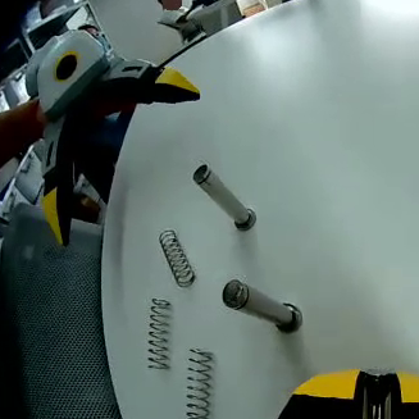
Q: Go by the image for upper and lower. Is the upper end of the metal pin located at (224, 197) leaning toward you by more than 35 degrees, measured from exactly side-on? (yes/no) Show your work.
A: Ends: upper (196, 169); lower (252, 225)
Axis, lower to upper (right, down, forward): x=-0.58, y=-0.48, z=-0.66
Result: yes
